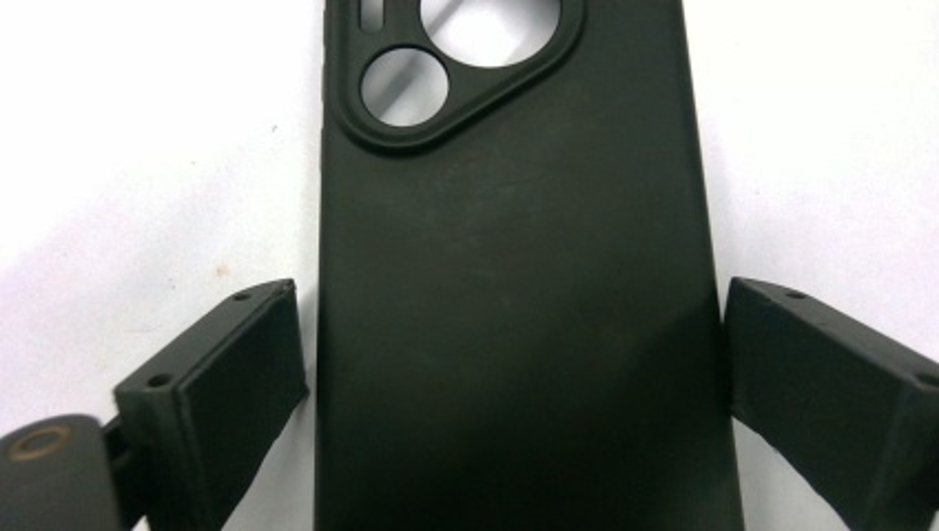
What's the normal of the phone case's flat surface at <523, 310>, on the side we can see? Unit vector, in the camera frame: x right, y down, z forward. (-0.01, -0.13, -0.99)
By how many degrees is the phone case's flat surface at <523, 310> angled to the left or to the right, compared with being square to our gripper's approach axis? 1° left
